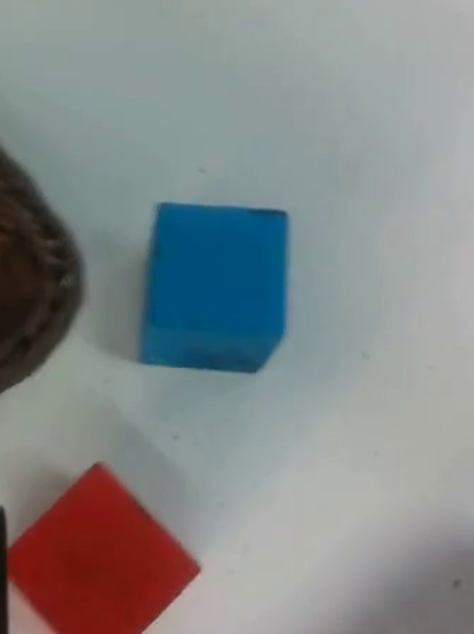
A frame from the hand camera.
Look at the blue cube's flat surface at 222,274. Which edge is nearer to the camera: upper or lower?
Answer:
the lower edge
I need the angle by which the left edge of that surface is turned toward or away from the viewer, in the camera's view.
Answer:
7° toward the viewer
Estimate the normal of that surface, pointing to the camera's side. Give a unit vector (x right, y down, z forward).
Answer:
x=0.14, y=-0.33, z=-0.93
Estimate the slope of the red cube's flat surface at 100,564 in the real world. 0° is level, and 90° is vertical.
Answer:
3°
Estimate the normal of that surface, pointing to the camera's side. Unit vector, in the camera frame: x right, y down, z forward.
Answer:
x=0.14, y=-0.33, z=-0.93
